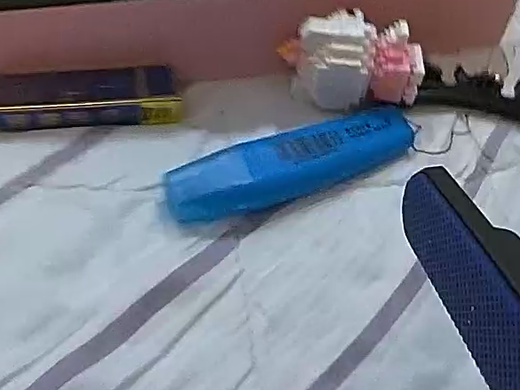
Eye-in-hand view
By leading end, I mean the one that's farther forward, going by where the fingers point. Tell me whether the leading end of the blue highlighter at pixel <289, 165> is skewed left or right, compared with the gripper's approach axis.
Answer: right
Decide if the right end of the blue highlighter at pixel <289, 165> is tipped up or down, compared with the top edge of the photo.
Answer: up
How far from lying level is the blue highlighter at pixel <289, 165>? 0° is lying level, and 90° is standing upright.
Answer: 2°
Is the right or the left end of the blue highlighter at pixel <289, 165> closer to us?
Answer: left
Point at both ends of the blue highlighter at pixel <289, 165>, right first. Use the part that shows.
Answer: <411, 123> and <165, 201>
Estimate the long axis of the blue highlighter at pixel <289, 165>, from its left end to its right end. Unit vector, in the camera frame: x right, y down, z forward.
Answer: x=0.89, y=-0.28, z=0.36
